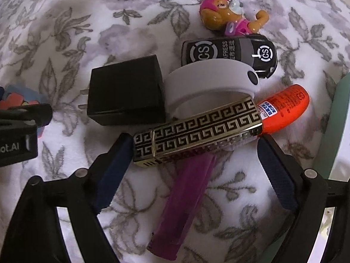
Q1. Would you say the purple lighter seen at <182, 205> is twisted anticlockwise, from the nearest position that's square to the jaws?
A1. Nope.

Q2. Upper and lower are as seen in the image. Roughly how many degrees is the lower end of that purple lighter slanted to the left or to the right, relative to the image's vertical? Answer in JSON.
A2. {"direction": "left", "degrees": 24}

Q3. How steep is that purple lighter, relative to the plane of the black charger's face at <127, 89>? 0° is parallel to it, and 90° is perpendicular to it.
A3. 2 degrees.

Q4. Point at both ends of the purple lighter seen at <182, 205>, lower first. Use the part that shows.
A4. <157, 256> and <204, 151>

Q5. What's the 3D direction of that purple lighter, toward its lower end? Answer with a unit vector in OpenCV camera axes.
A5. [-0.40, 0.89, -0.19]

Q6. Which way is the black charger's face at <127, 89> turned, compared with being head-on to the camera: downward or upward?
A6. Up.

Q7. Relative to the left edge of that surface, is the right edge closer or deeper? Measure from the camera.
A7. Closer.

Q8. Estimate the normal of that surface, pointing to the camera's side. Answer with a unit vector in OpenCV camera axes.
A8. [-0.15, -0.23, -0.96]

